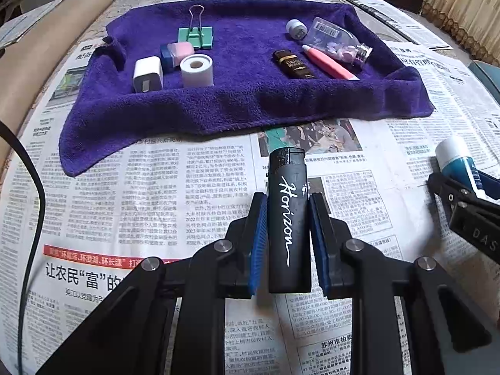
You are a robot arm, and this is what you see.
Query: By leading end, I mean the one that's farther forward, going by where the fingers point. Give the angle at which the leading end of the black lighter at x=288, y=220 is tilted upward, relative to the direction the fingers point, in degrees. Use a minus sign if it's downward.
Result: 44
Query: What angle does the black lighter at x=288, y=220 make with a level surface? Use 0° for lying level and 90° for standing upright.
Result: 7°
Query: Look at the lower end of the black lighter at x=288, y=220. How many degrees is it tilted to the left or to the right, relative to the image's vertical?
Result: 1° right
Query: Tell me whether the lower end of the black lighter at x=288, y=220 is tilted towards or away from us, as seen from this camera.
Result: towards
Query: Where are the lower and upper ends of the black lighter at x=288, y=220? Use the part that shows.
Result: x=290, y=293 and x=287, y=147
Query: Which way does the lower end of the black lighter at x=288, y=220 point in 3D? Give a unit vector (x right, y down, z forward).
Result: (-0.05, 0.94, -0.32)
